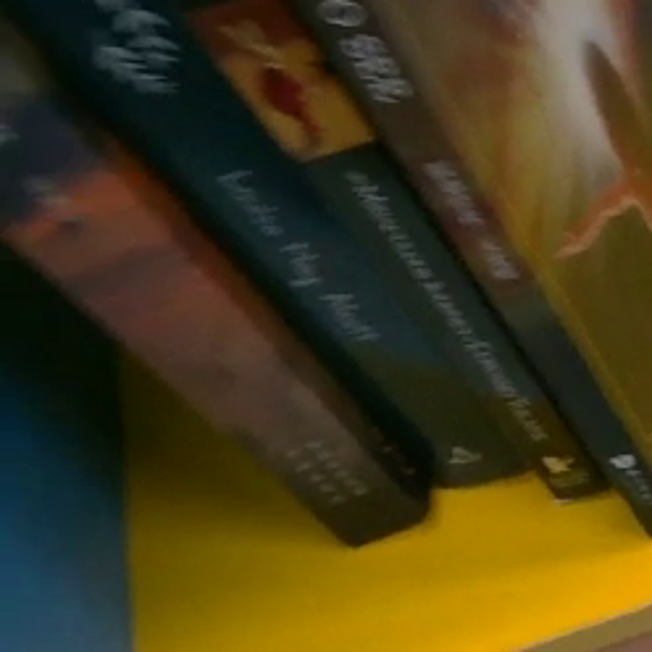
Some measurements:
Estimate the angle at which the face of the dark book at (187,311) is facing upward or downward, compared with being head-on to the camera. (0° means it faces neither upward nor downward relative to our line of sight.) 37° downward
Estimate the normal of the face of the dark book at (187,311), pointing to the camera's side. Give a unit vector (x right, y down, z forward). (0.14, 0.61, -0.78)
